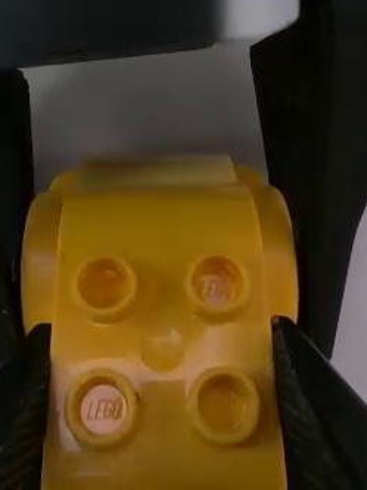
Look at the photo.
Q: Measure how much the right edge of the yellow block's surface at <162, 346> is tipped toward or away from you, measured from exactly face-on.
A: 1 deg away
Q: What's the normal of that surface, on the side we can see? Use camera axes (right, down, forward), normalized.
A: (0.05, -0.29, -0.96)
